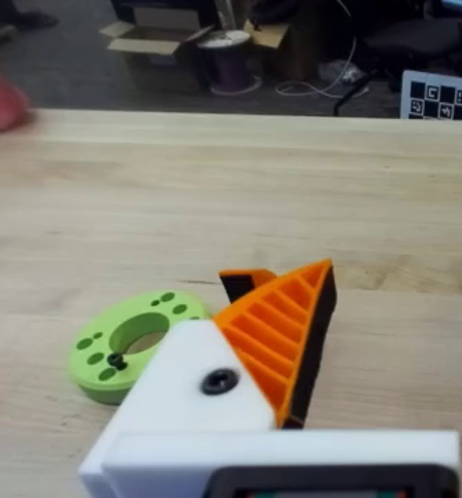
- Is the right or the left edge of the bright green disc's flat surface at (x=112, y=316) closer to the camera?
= right
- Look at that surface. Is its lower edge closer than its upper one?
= yes
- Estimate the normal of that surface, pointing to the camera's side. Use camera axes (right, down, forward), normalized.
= (-0.27, -0.77, -0.58)
